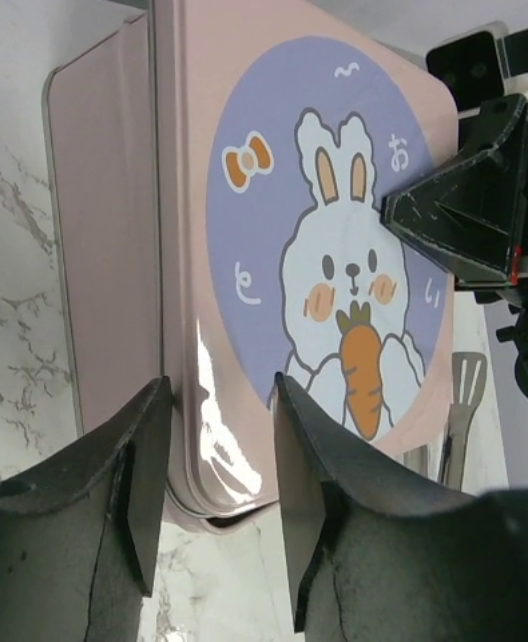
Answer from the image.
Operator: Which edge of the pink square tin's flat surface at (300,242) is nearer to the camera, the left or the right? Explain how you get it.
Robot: Normal (right, down, forward): x=0.72, y=-0.02, z=-0.69
Result: left
